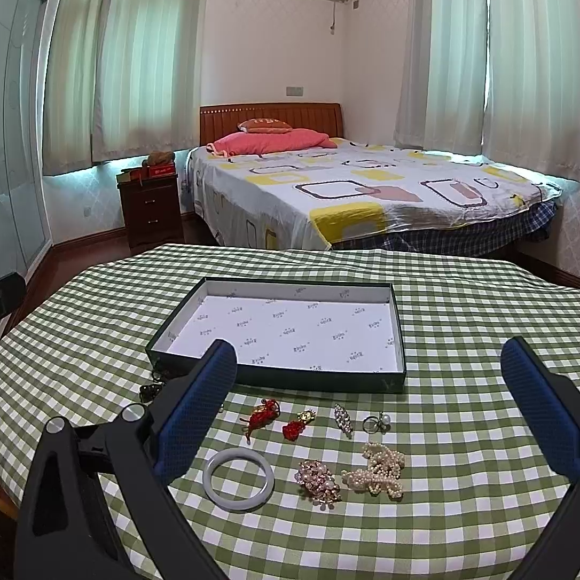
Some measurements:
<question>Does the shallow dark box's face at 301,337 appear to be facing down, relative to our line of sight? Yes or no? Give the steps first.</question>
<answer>Normal (right, down, forward): [-0.07, -0.86, -0.50]
Result: no</answer>
